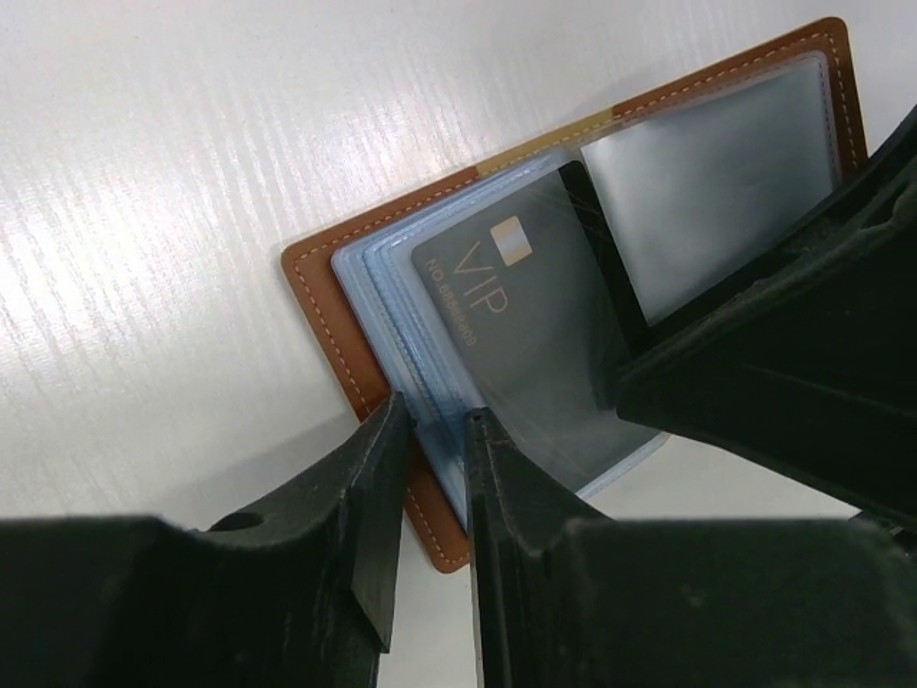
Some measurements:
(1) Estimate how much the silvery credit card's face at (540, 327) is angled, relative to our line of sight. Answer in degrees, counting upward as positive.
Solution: -6
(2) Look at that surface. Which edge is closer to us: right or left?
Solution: the left edge
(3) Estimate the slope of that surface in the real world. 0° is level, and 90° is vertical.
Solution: 2 degrees
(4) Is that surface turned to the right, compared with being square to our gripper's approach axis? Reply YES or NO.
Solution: YES
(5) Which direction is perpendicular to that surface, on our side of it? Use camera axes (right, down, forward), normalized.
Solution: (0.29, 0.12, -0.95)
